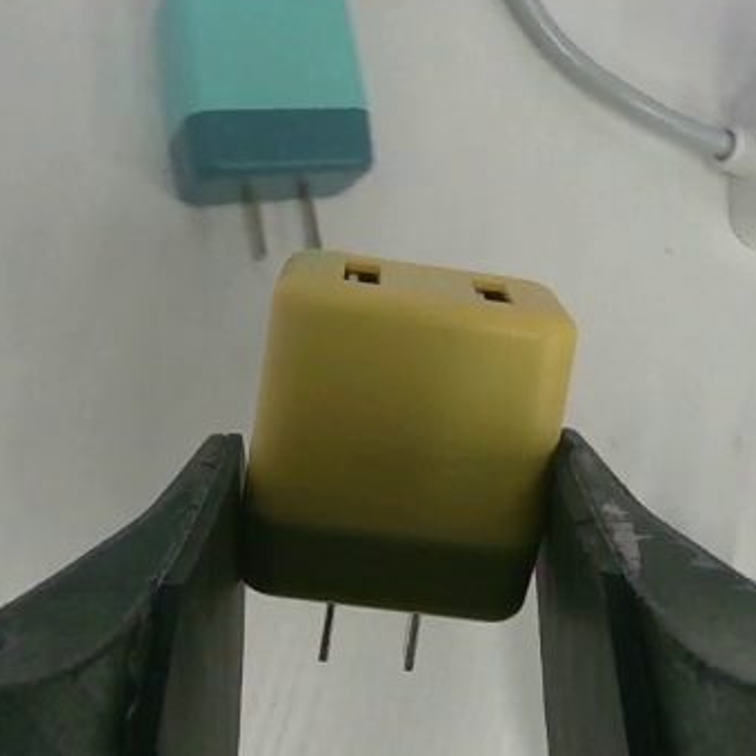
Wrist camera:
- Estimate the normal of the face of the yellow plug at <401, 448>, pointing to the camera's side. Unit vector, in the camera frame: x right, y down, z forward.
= (0.00, 0.24, -0.97)
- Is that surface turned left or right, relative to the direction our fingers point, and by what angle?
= 3 degrees right
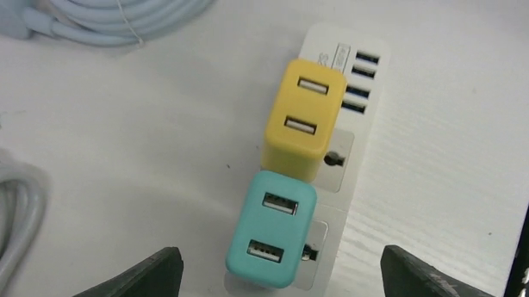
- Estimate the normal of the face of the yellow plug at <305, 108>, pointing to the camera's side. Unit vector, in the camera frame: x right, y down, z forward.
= (0.03, -0.36, -0.93)
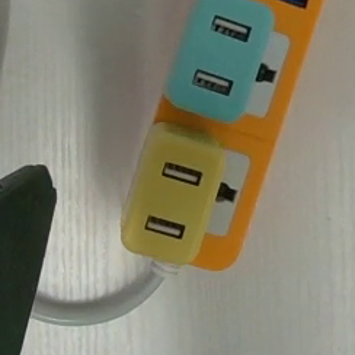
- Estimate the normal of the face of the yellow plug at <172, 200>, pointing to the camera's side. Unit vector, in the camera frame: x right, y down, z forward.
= (-0.01, 0.19, -0.98)
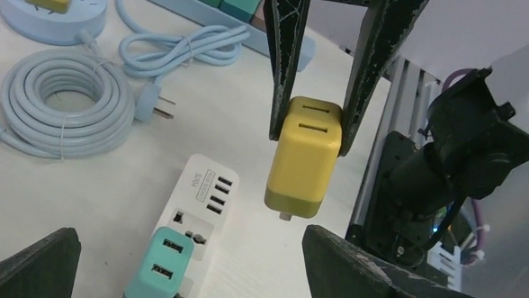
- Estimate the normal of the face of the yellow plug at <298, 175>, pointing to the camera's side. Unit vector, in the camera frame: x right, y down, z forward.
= (-0.16, 0.53, -0.83)
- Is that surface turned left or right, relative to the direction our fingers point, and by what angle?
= 18 degrees left
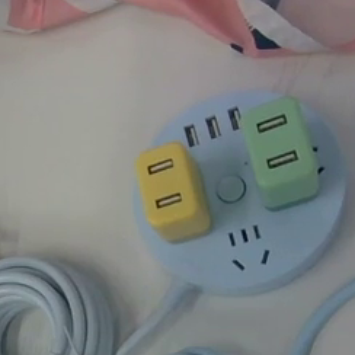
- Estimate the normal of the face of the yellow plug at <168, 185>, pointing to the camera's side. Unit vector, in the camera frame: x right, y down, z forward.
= (-0.25, -0.25, -0.93)
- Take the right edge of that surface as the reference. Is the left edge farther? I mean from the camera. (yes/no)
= Yes
